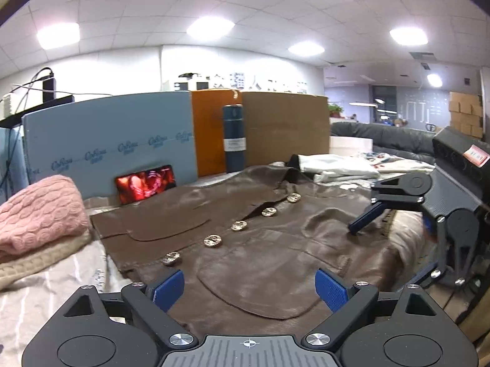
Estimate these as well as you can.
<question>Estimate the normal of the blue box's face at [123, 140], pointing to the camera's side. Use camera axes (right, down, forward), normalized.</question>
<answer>(0.74, 0.10, -0.67)</answer>
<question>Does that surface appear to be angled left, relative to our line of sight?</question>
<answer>no</answer>
